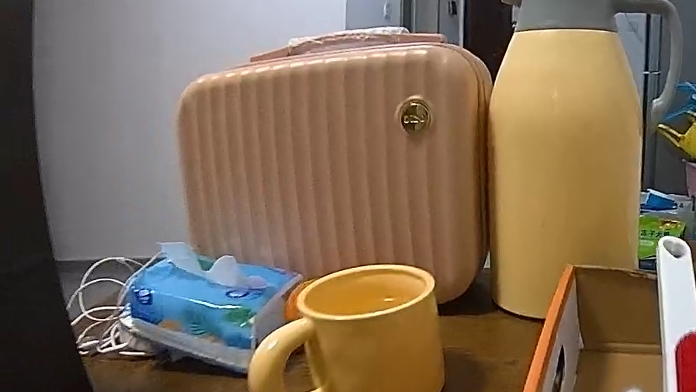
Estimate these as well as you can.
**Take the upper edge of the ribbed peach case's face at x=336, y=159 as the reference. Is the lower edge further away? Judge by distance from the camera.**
yes

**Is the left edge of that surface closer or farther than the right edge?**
farther

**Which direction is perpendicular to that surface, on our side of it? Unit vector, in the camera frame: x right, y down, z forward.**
x=-0.36, y=0.21, z=-0.91

